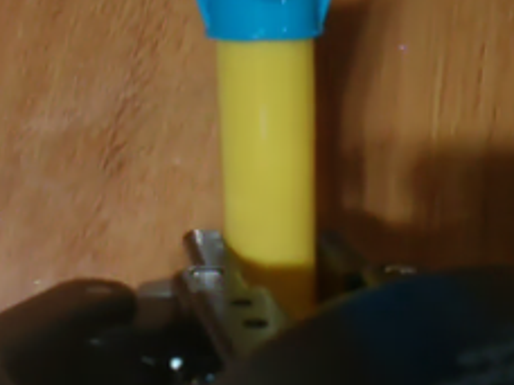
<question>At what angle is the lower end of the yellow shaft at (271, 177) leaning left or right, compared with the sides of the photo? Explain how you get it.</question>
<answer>Ends: lower (281, 318); upper (262, 41)
Result: Right by 4°.</answer>
